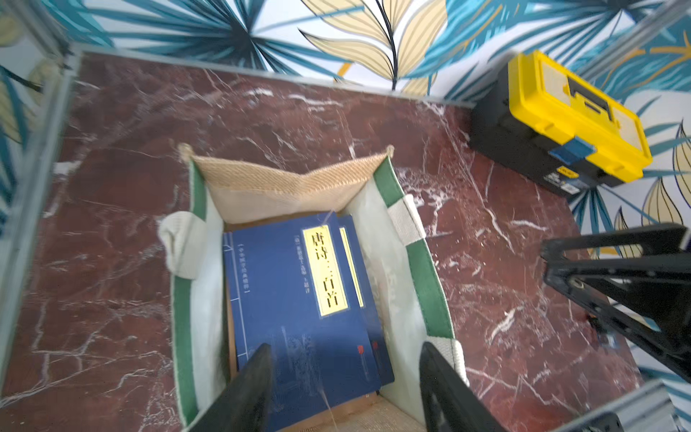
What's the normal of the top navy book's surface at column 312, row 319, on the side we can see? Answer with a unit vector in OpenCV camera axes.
(0.20, -0.30, -0.93)

